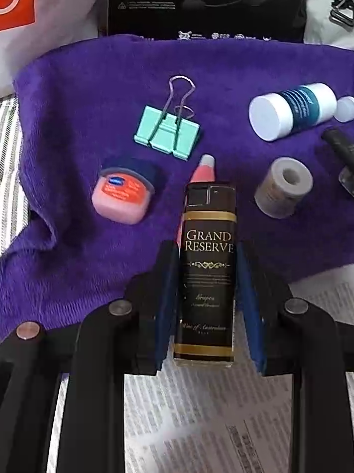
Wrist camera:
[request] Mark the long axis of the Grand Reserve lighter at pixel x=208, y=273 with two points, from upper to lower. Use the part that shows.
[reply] x=211, y=182 and x=204, y=364
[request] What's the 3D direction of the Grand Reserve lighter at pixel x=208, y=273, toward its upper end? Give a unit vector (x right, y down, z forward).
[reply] x=0.08, y=-0.95, z=0.29
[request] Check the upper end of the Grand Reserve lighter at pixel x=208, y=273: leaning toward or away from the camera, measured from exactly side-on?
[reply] away from the camera
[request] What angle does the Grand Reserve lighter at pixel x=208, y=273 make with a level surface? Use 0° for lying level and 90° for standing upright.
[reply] 8 deg
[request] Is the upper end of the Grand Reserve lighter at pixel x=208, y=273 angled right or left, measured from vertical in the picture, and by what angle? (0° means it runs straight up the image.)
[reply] right by 2 deg
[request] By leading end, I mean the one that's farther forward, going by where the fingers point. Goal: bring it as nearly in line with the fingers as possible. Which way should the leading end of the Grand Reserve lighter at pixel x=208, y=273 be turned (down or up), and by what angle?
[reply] turn it down by 45 deg
